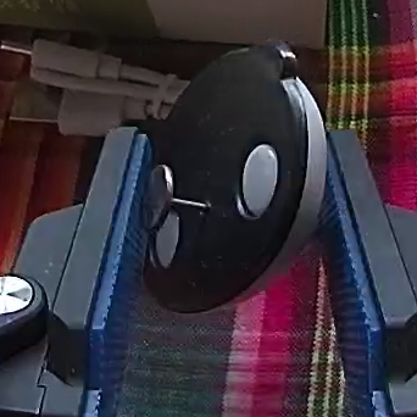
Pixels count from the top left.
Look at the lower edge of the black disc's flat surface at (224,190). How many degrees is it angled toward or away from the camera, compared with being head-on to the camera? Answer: Toward by 8 degrees
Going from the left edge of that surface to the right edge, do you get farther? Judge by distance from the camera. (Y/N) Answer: N
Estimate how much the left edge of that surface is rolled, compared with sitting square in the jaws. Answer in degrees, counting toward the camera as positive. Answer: -51
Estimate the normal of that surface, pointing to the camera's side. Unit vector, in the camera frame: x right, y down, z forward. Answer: (-0.79, -0.07, -0.61)
